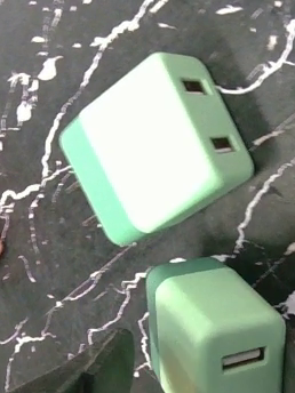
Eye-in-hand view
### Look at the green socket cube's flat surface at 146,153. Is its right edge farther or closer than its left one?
closer

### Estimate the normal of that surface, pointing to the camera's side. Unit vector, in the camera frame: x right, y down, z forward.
[-0.54, 0.14, -0.83]

